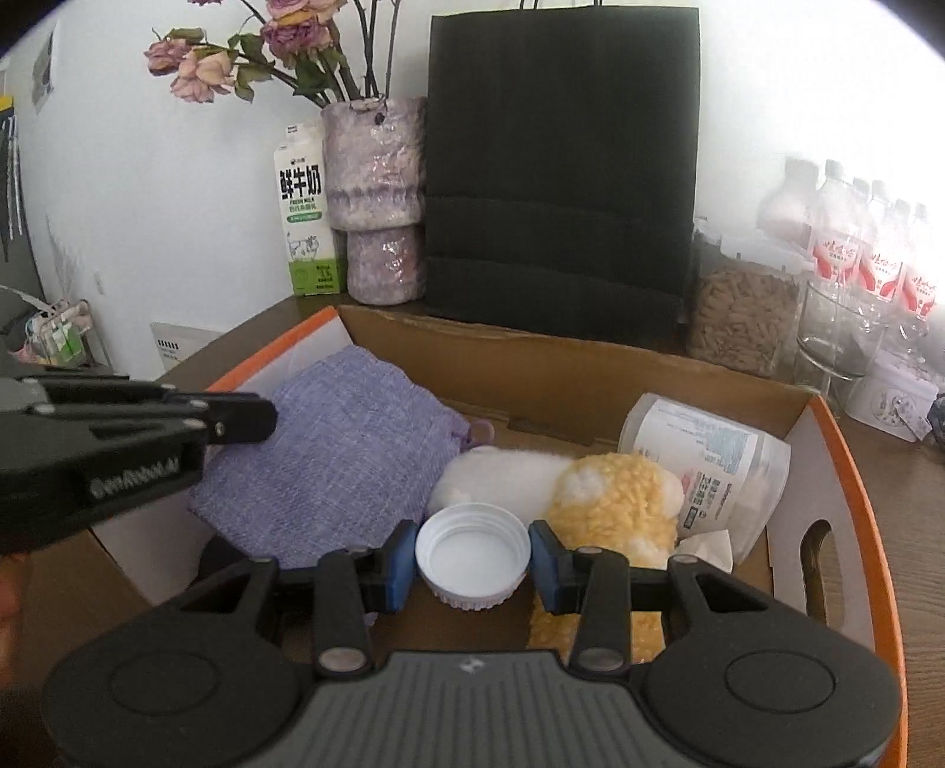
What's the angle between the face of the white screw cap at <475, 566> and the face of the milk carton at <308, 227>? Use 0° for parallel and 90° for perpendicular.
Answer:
85 degrees
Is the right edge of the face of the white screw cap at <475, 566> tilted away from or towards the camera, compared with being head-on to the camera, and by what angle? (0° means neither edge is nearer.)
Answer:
0 degrees
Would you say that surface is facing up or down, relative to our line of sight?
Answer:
up
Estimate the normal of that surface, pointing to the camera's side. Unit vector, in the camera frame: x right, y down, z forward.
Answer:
x=-0.01, y=-0.82, z=-0.57
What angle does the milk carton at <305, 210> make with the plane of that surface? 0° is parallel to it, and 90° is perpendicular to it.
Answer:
84 degrees
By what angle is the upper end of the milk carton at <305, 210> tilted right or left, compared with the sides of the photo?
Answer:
9 degrees left
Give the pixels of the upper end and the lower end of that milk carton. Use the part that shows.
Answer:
<293, 124> and <320, 297>
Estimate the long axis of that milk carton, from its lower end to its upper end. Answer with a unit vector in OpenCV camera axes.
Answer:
x=-0.06, y=-0.87, z=-0.49
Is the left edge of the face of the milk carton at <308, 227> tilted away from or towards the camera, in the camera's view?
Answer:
away
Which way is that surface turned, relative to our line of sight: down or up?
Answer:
down
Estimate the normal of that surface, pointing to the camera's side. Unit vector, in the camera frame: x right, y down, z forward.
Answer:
x=-0.16, y=0.50, z=-0.85
